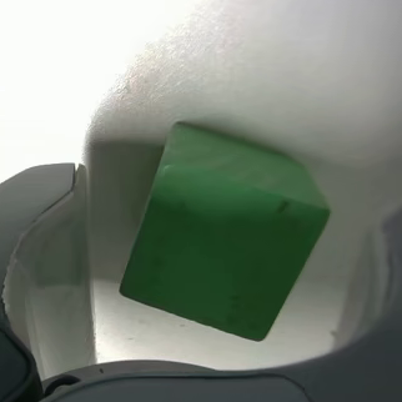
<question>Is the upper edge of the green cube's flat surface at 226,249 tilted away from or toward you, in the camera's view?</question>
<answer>toward me</answer>
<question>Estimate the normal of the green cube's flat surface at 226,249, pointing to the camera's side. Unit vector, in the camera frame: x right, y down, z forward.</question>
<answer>x=0.00, y=0.36, z=-0.93</answer>
